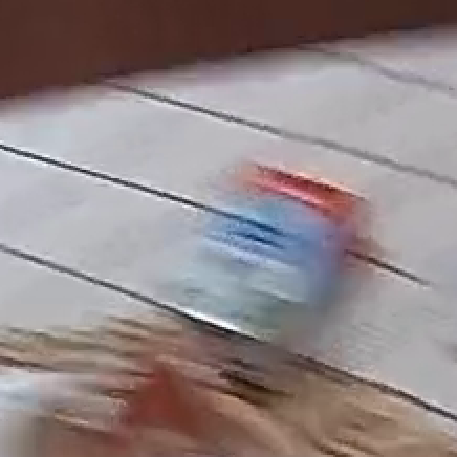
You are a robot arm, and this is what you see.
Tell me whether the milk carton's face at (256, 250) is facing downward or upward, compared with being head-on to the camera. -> Up.
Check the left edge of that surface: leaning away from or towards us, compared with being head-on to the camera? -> Away.
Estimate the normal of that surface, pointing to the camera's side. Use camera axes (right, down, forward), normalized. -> [-0.15, -0.68, -0.72]
